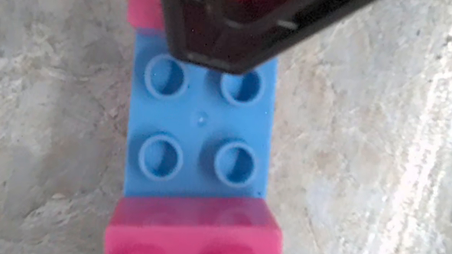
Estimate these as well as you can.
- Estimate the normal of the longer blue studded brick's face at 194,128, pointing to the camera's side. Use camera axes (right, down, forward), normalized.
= [0.03, 0.02, -1.00]
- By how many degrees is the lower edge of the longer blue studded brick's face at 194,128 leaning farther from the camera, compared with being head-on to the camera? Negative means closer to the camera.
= 1
